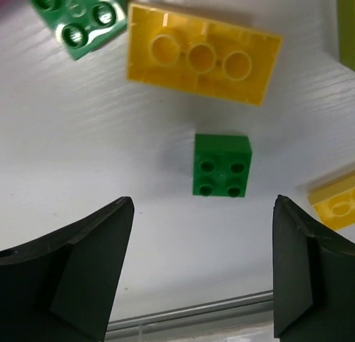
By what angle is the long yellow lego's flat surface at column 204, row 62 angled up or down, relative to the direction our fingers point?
19° up
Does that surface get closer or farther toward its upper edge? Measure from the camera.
closer
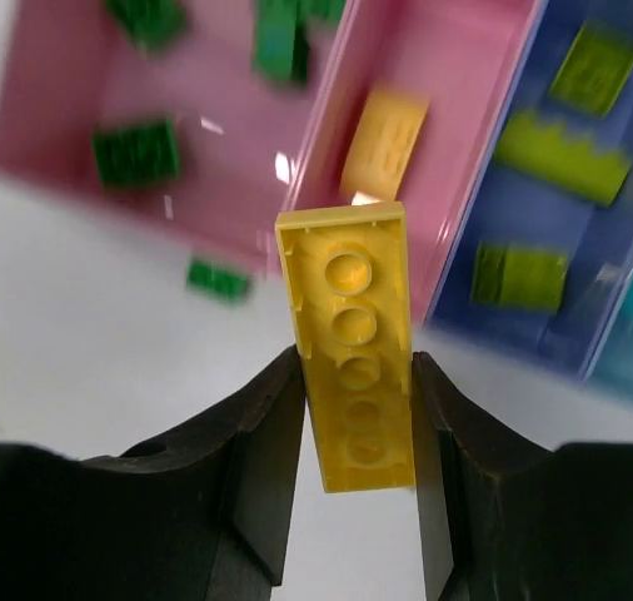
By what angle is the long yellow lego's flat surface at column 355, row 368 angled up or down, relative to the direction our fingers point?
26° up
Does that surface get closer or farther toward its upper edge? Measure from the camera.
closer
